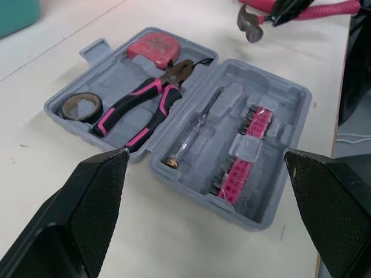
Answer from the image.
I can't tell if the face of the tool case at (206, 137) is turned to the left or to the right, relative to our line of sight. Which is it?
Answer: To the right.
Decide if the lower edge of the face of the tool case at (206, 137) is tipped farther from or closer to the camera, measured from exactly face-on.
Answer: Closer to the camera.
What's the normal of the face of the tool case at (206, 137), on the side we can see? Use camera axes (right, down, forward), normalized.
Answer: [0.14, -0.53, -0.84]
